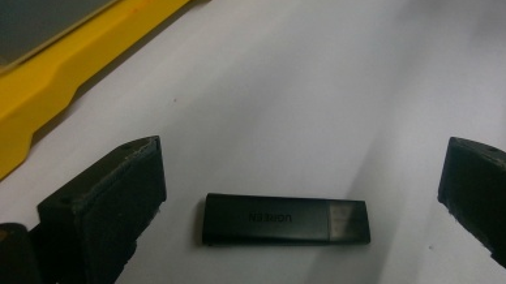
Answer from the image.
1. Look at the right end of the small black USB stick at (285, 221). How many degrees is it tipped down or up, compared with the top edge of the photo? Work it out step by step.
Ends: right (368, 222); left (203, 219)
Result: 1° down
